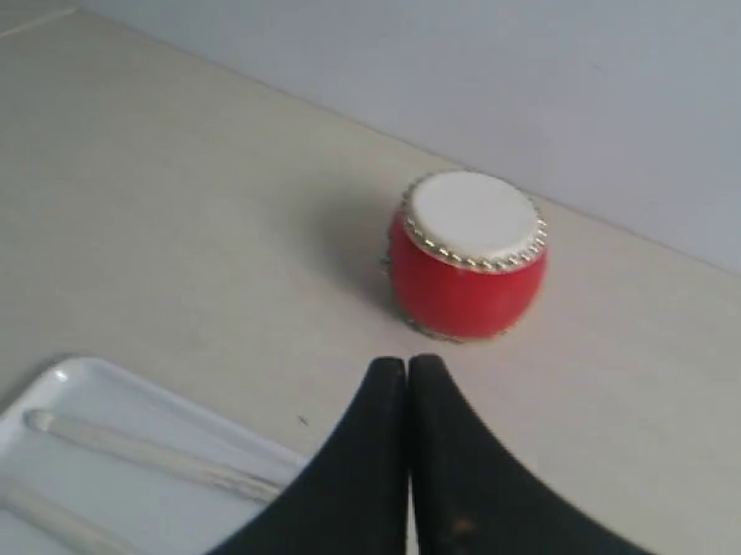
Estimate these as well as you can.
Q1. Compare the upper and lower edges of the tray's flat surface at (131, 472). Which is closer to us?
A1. The lower edge

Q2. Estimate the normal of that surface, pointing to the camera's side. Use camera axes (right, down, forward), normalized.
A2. [0.08, -0.67, -0.74]

